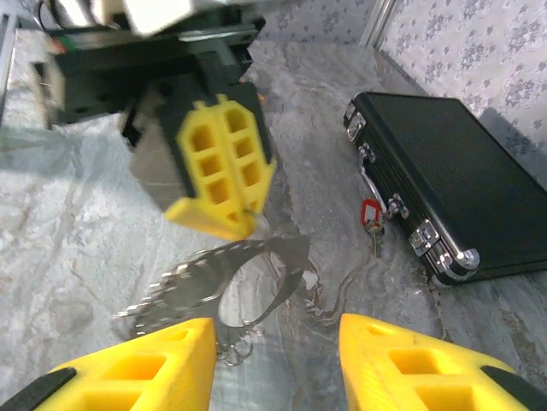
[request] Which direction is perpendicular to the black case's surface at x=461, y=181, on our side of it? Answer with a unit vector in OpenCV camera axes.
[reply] [0.21, -0.62, -0.75]
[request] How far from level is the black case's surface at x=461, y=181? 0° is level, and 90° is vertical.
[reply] 1 degree
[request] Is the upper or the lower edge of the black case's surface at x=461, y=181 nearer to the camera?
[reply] the lower edge
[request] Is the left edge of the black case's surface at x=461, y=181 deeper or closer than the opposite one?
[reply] closer
